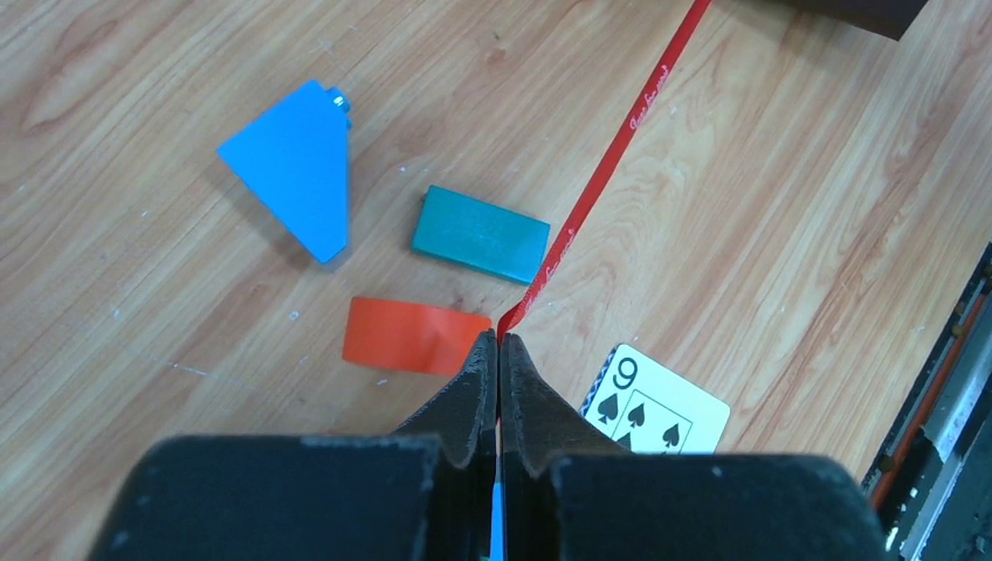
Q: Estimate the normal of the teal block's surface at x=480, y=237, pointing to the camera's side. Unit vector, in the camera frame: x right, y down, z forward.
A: (0.22, -0.07, -0.97)
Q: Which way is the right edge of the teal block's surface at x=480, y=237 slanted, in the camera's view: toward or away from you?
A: Away
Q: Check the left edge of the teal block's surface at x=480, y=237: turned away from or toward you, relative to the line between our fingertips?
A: Toward
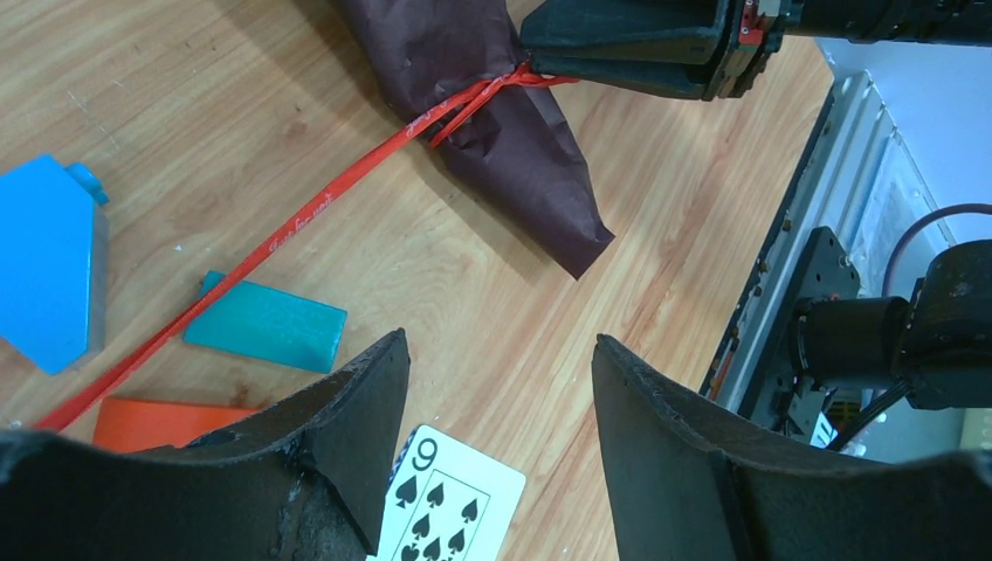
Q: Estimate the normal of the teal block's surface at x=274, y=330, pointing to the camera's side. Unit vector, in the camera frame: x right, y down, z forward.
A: (0.49, -0.09, -0.87)
